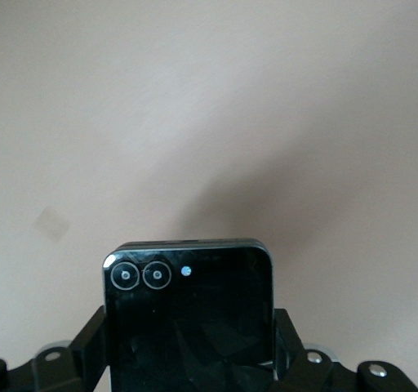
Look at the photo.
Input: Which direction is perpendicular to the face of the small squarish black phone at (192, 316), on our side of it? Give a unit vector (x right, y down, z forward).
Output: x=-0.01, y=0.08, z=-1.00
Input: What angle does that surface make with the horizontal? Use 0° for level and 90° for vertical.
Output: 8 deg.
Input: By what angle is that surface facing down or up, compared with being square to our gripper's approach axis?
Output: 0 deg.
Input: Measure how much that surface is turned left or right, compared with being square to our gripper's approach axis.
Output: 0 deg.
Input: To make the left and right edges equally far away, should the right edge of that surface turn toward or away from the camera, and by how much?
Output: Turn it away from the camera by 4 deg.
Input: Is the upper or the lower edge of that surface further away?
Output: Lower.
